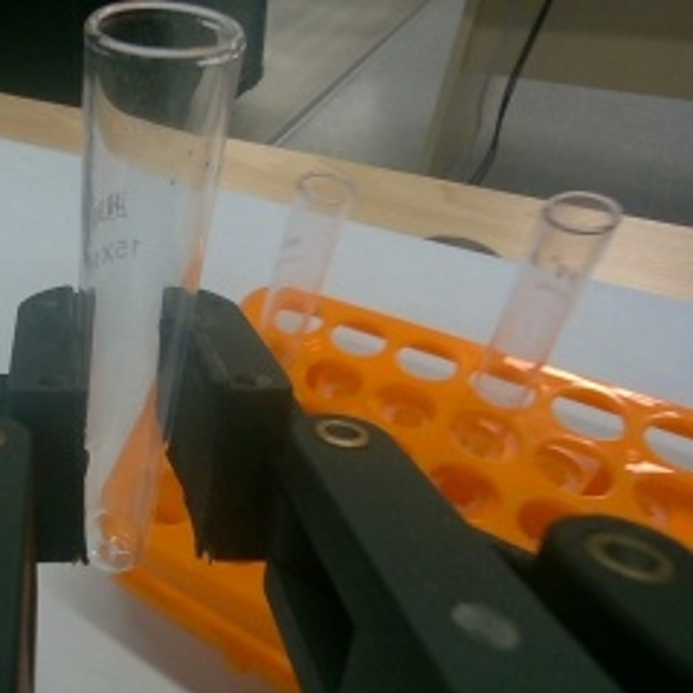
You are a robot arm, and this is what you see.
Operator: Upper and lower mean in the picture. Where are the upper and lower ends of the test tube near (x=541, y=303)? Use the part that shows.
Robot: (x=595, y=193) and (x=493, y=403)
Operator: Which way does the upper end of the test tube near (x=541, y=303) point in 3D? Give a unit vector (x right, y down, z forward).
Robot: x=0.10, y=-0.64, z=-0.76
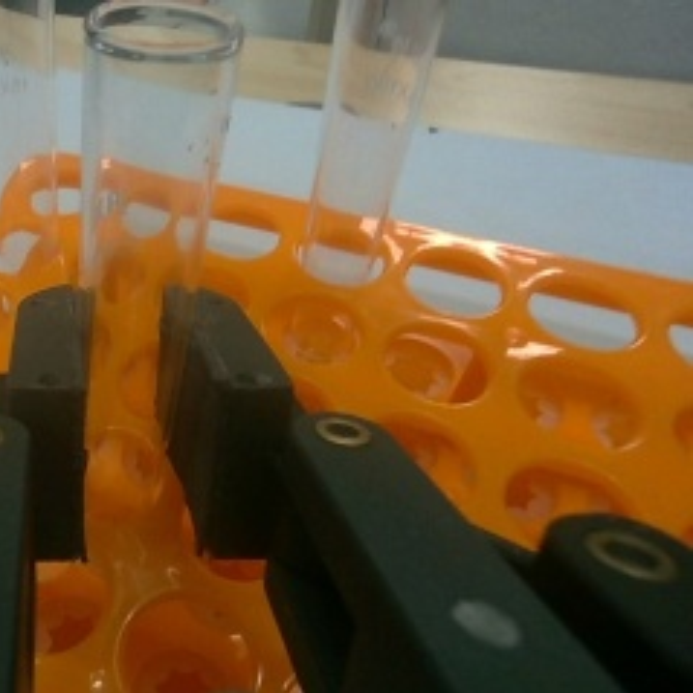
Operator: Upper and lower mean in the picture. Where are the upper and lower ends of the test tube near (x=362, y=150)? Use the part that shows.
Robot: (x=395, y=0) and (x=333, y=281)
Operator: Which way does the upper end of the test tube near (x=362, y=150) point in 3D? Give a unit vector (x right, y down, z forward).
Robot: x=0.14, y=-0.54, z=-0.83
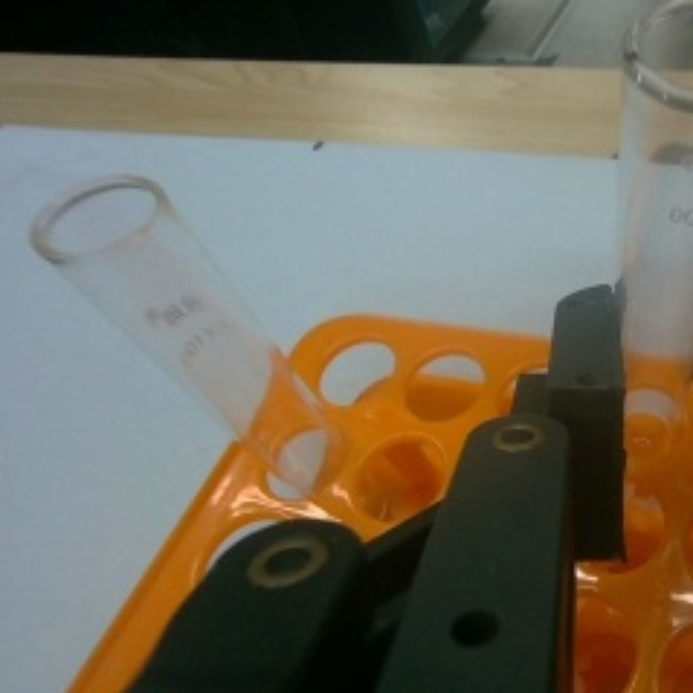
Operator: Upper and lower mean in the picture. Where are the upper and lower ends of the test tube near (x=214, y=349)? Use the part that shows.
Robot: (x=65, y=194) and (x=335, y=477)
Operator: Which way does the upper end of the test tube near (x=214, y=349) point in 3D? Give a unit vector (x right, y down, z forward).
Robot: x=-0.34, y=-0.57, z=-0.74
